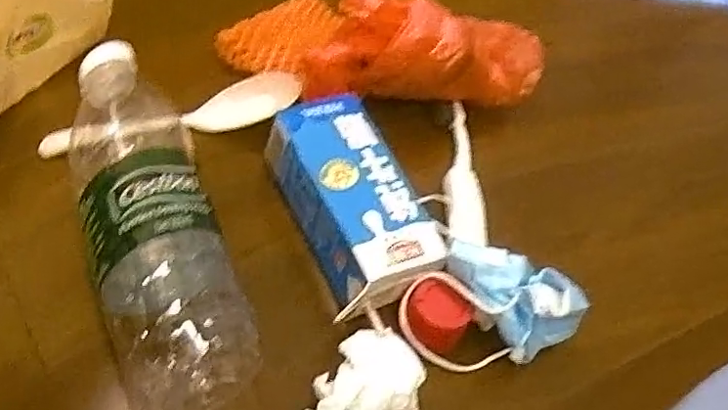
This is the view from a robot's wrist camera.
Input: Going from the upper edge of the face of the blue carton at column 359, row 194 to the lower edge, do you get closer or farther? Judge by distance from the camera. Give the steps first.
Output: Normal (right, down, forward): x=0.25, y=-0.61, z=-0.75
Result: closer
